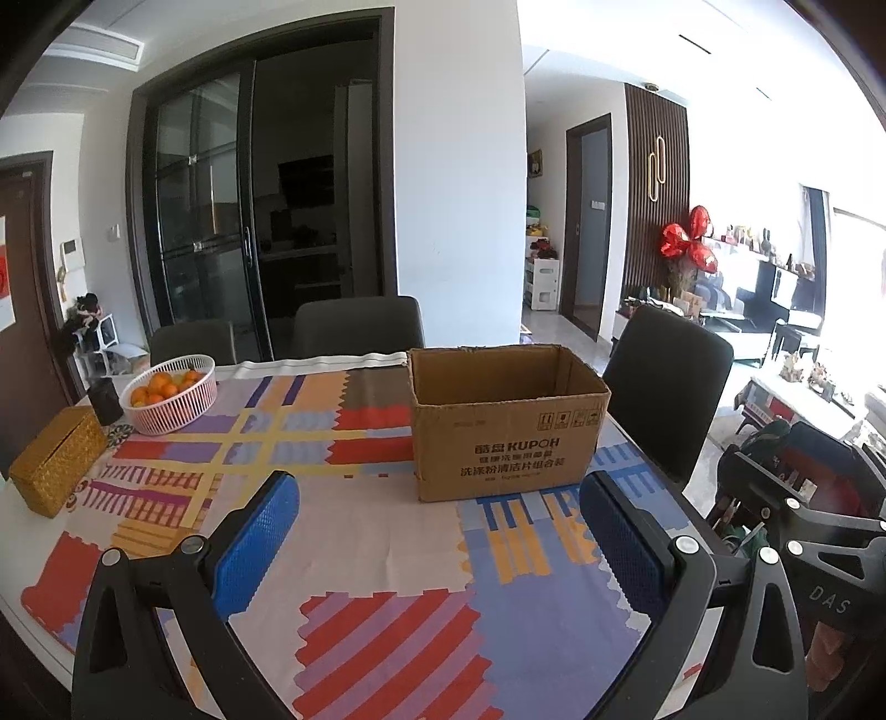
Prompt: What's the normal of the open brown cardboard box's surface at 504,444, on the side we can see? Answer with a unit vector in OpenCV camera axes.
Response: x=0.10, y=0.44, z=-0.89

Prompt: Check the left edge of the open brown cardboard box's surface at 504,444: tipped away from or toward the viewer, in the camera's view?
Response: toward the viewer

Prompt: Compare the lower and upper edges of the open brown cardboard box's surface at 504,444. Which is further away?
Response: the lower edge

